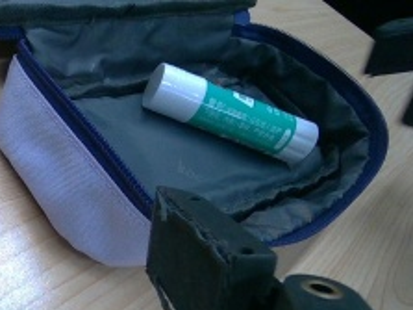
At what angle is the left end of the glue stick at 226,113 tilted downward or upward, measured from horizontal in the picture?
22° up
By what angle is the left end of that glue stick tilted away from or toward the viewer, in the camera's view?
26° toward
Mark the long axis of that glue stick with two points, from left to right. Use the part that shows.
149,81 and 313,148
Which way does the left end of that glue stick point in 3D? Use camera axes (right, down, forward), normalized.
[-0.83, -0.37, -0.42]
